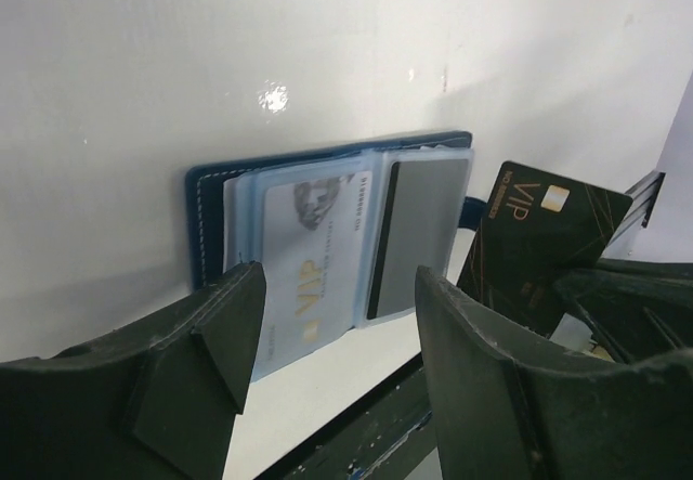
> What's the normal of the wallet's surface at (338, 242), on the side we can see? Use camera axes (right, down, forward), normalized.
[0.63, 0.39, -0.67]
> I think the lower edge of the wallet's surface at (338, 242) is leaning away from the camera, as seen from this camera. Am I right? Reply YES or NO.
YES
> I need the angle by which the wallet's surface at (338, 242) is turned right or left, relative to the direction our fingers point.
42° right
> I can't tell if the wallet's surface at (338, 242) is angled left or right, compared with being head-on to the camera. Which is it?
Right
